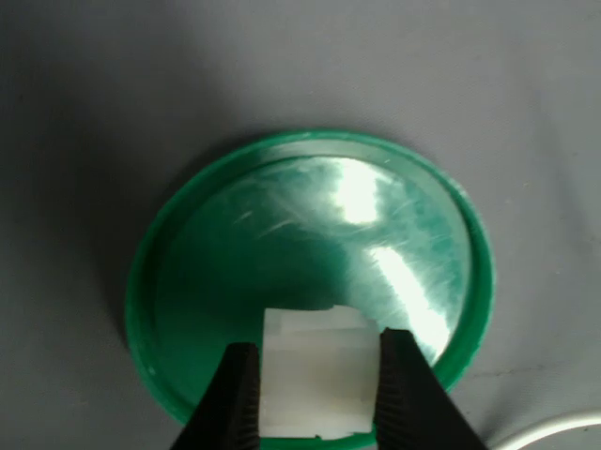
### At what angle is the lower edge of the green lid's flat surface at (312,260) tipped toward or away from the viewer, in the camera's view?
26 degrees away

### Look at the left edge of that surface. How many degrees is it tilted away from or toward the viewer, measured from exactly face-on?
7 degrees toward

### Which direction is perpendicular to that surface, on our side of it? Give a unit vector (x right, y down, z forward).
[0.09, 0.38, -0.92]

